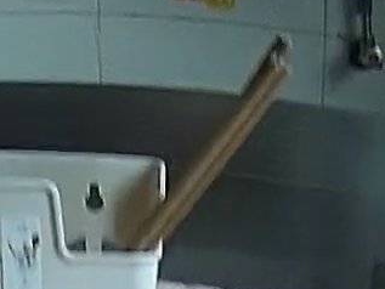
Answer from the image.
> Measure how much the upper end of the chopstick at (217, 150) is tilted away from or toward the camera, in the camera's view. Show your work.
Ends: upper (295, 43); lower (137, 257)
Axis, lower to upper (right, down, forward): x=0.53, y=-0.74, z=-0.42
Result: Toward by 25 degrees.
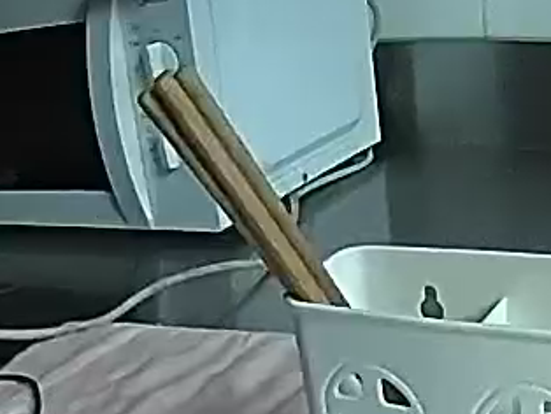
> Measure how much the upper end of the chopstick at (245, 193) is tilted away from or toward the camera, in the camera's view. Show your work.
Ends: upper (160, 74); lower (331, 312)
Axis, lower to upper (right, down, forward): x=-0.57, y=-0.79, z=-0.24
Result: Toward by 13 degrees.
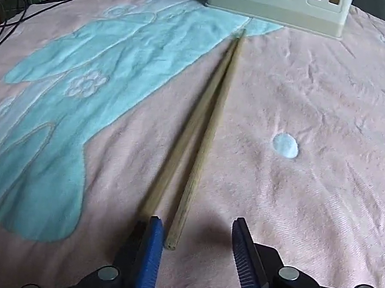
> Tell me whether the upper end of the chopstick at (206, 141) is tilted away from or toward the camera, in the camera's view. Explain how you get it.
Ends: upper (243, 34); lower (169, 249)
Axis, lower to upper (right, down, forward): x=0.28, y=-0.73, z=0.62
Result: Away.
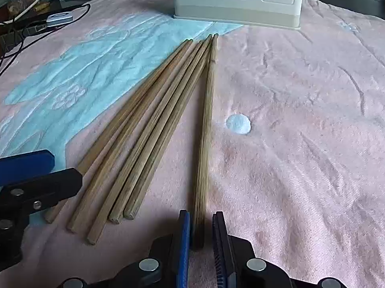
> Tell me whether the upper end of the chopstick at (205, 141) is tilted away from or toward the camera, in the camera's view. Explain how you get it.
Ends: upper (213, 34); lower (195, 249)
Axis, lower to upper (right, down, forward): x=0.09, y=-0.75, z=0.66
Result: Away.
